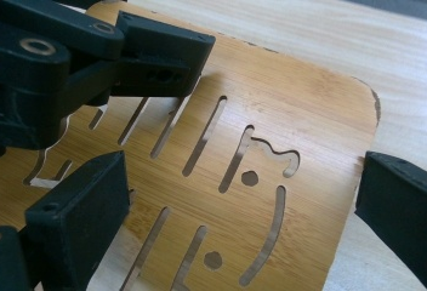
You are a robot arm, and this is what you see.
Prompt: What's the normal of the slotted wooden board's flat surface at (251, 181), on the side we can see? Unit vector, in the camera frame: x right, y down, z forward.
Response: [-0.11, -0.27, -0.96]

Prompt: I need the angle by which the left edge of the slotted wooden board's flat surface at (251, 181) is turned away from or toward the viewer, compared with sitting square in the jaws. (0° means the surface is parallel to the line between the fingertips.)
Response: away from the viewer by 6 degrees

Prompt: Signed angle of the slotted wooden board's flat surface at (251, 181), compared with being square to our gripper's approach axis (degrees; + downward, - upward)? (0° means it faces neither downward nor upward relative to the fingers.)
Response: -33

